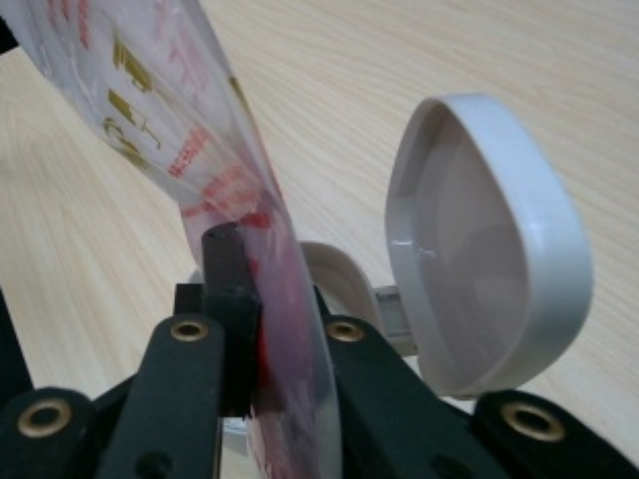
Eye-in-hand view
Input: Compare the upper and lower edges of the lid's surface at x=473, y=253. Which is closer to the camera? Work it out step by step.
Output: Normal (right, down, forward): (-0.99, 0.08, -0.14)
Result: upper
